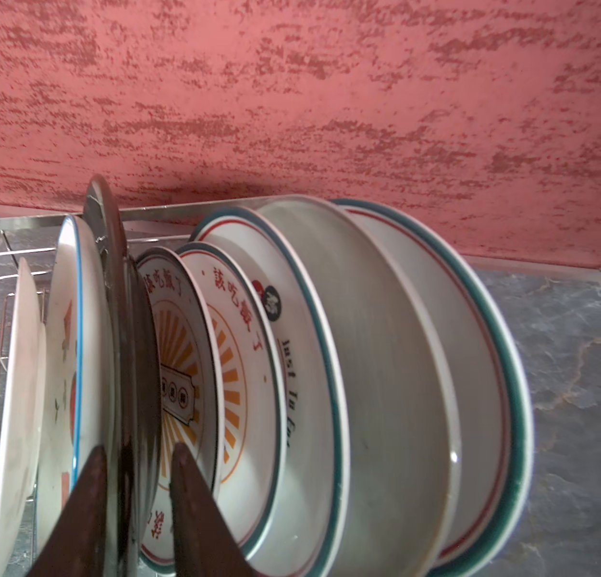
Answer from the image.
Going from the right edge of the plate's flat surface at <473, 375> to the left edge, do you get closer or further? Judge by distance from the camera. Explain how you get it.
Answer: Normal (right, down, forward): (-0.75, -0.02, -0.66)
Result: further
